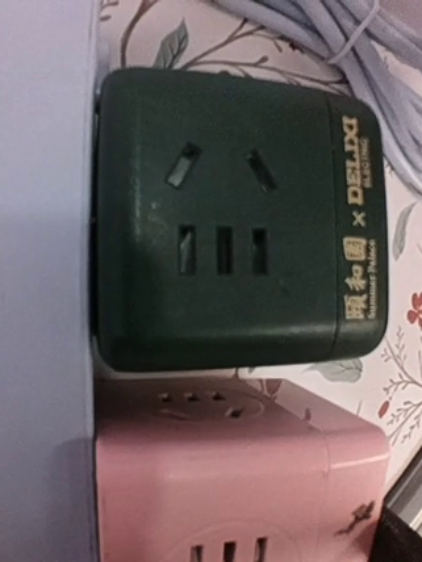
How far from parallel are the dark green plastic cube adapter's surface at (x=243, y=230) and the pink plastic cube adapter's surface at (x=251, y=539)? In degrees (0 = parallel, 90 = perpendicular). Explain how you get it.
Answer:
Normal (right, down, forward): [0.21, 0.00, -0.98]
Other normal: [0.24, -0.05, -0.97]
Result: 3°.
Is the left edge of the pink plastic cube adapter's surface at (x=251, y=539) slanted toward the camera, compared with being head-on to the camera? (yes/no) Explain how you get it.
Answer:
Normal (right, down, forward): [0.24, -0.05, -0.97]
Result: Yes.
